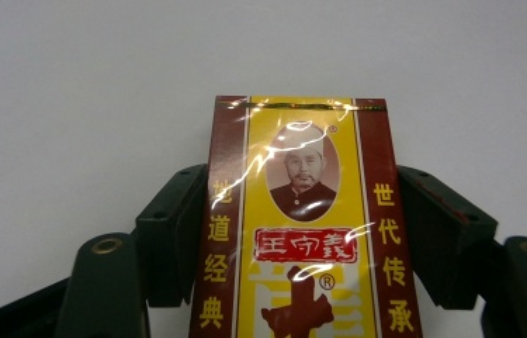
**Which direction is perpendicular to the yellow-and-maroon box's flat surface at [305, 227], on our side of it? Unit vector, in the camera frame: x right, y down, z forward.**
x=0.00, y=-0.41, z=-0.91

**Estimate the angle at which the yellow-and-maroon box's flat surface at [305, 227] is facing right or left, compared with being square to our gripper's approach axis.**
right by 1 degree

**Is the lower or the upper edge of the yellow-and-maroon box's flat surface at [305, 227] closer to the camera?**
lower

